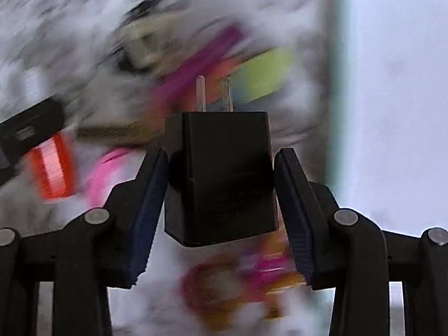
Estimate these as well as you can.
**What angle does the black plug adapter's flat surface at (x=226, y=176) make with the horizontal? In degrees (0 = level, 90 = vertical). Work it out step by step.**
Normal (right, down, forward): (0.38, -0.06, -0.92)
Up: (-0.37, -0.16, -0.92)
Result: 44°

